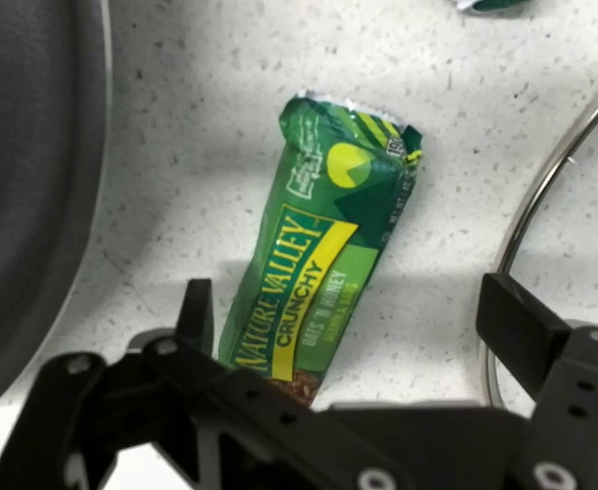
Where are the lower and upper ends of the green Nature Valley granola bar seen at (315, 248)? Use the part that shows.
(262, 386) and (368, 108)
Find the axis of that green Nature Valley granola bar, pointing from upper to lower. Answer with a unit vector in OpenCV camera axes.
x=-0.31, y=0.87, z=0.38
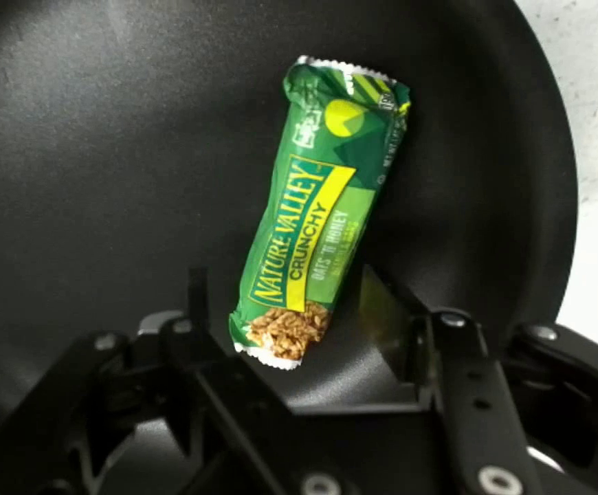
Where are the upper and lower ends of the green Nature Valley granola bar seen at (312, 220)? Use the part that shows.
(362, 67) and (265, 363)
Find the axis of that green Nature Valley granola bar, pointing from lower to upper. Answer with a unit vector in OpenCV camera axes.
x=0.27, y=-0.87, z=-0.42
